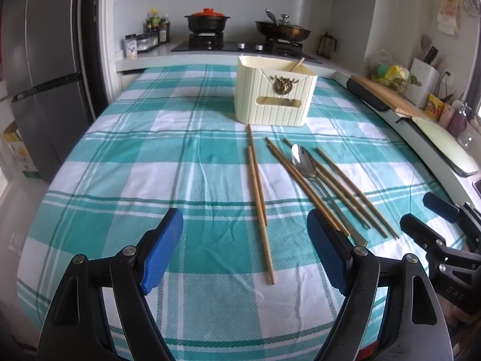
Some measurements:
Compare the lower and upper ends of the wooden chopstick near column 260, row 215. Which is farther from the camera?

Upper

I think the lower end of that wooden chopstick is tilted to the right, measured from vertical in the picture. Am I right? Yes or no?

Yes

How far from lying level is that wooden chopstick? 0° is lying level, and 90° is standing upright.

0°

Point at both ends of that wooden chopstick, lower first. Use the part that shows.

column 272, row 284 and column 248, row 146

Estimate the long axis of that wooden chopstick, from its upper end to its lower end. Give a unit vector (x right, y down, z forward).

x=0.08, y=0.73, z=-0.68

